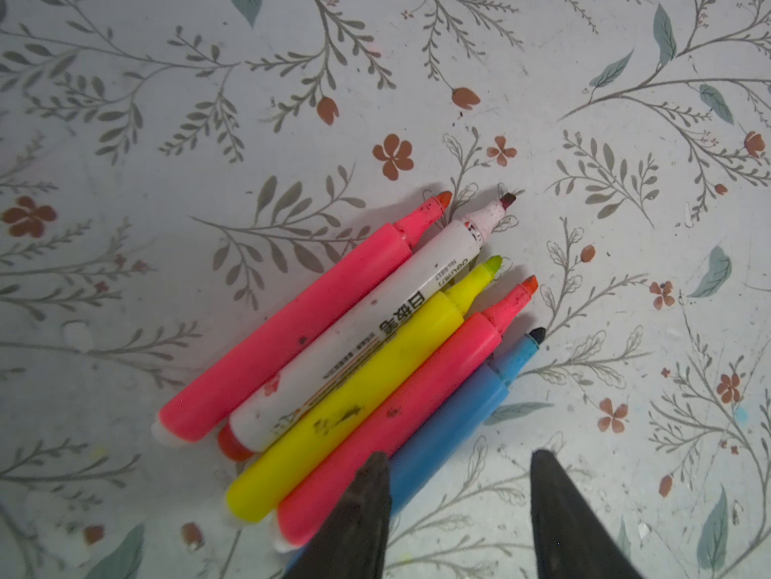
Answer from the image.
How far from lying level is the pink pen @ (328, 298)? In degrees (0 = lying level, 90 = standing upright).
1°.
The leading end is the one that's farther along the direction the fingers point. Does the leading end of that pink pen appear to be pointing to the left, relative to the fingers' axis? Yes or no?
No.
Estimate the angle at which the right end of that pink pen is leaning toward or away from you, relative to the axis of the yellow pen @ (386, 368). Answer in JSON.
{"direction": "toward", "degrees": 1}
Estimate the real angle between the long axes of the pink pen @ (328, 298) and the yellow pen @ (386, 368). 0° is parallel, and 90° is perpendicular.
2°.
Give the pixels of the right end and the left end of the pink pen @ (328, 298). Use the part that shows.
(450, 192) and (160, 442)
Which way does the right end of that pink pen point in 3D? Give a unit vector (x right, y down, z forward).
(0.76, -0.65, -0.01)
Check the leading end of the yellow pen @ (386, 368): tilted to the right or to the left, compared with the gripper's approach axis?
Right.
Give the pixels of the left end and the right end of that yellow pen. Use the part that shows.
(231, 520) and (500, 257)
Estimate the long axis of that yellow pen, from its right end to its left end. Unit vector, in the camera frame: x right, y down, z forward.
(-0.75, 0.66, -0.01)
